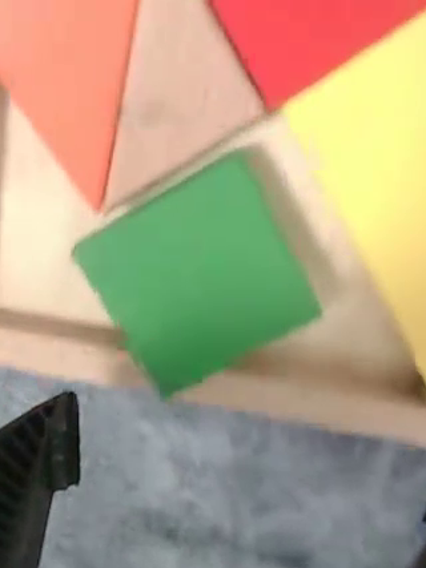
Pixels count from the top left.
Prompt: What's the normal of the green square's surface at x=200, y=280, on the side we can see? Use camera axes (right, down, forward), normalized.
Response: [0.04, 0.39, -0.92]

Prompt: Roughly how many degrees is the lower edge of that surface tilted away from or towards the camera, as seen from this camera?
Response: 23 degrees away

